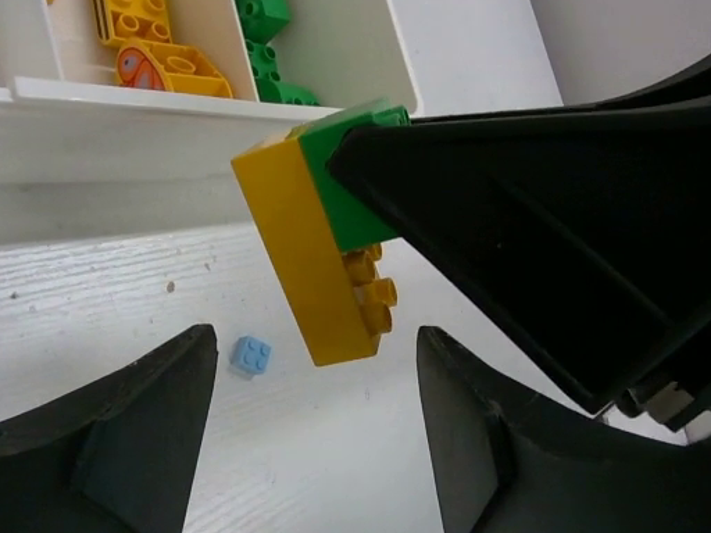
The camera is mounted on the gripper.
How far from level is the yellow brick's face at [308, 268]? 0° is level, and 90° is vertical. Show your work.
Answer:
Normal (right, down, forward): [-0.17, 0.43, -0.88]
Up: [0.67, -0.24, -0.71]
Result: 66 degrees
